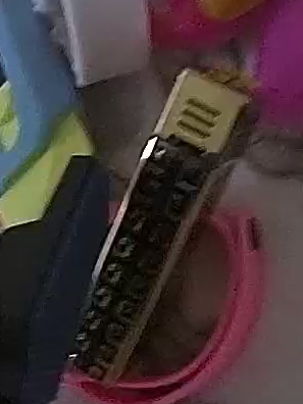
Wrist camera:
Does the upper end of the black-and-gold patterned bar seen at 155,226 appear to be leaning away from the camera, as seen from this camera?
Nope.

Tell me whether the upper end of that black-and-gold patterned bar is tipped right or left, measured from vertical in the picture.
Right.

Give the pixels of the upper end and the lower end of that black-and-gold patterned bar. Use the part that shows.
218,67 and 92,384

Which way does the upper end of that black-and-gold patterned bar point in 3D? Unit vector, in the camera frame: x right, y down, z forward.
(0.34, -0.87, -0.37)

